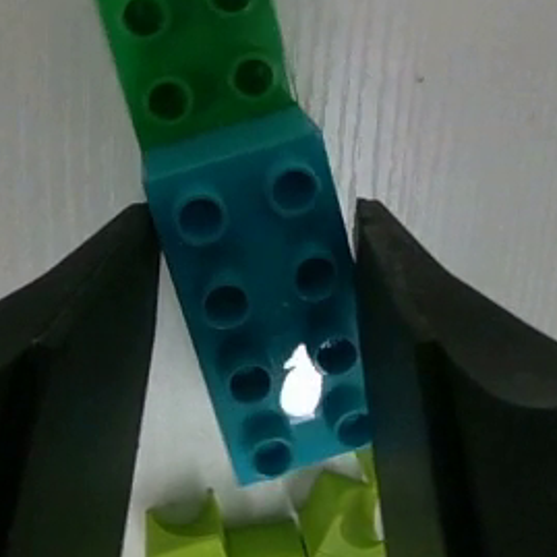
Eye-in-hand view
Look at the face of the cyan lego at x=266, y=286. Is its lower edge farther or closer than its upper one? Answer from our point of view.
Farther
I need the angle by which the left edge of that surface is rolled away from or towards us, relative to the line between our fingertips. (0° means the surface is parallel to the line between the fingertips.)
Towards us by 8°
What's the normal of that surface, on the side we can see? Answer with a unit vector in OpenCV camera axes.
(0.13, 0.43, -0.89)
